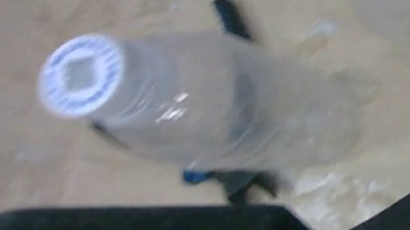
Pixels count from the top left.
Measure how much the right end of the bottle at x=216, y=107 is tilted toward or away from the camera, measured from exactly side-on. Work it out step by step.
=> Ends: right x=356, y=138; left x=41, y=68
Axis, left to right (right, down, forward): [0.61, 0.17, 0.77]
Result: away by 54 degrees
